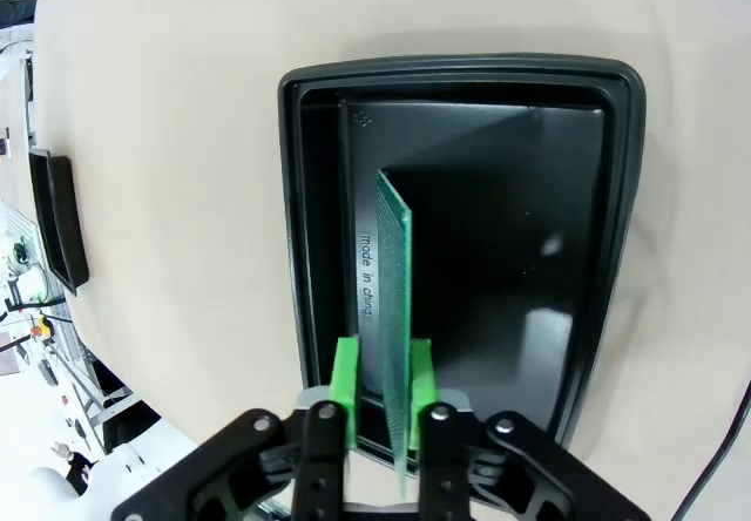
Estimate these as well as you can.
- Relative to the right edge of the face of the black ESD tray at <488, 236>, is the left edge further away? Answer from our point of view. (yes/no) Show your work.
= Normal (right, down, forward): x=-0.52, y=0.31, z=-0.79
Result: yes
